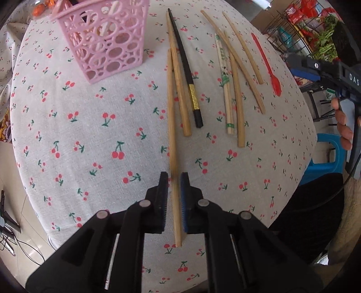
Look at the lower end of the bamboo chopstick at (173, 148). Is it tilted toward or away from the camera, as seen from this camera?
toward the camera
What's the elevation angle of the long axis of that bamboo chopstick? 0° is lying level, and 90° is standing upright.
4°
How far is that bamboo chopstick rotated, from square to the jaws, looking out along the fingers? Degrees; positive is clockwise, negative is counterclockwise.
-3
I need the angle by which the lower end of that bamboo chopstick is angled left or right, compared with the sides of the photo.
right by 3°
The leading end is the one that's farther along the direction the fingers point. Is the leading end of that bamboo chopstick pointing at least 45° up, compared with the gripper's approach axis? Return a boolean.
true
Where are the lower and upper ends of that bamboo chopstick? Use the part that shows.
(178, 246) and (168, 49)
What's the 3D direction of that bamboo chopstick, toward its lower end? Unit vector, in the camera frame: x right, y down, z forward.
[0.06, 0.98, -0.17]
